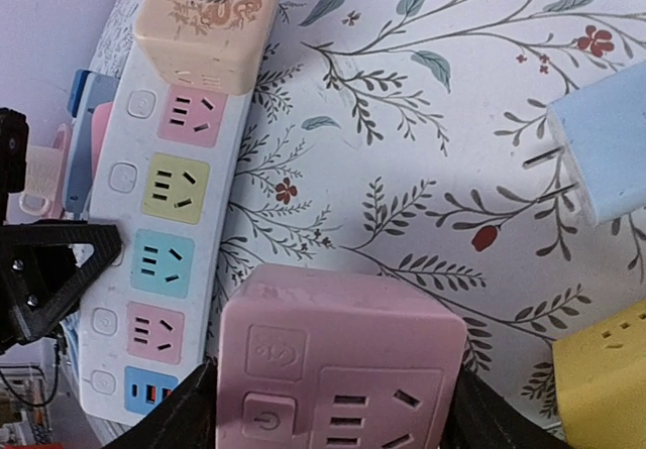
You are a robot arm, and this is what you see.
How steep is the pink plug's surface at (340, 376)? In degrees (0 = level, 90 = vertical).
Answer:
39 degrees
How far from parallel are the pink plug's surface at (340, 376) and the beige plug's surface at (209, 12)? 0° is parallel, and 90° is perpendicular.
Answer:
12 degrees
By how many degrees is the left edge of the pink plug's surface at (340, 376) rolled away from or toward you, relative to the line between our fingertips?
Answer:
4 degrees toward
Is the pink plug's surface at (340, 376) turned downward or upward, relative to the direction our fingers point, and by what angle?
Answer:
28 degrees up
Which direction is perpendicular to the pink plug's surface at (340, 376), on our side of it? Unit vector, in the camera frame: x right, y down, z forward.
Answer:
x=0.06, y=0.01, z=-1.00
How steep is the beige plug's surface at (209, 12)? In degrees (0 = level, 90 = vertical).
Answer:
50 degrees
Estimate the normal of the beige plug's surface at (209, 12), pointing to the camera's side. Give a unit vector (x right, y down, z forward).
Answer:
x=0.21, y=0.16, z=-0.97
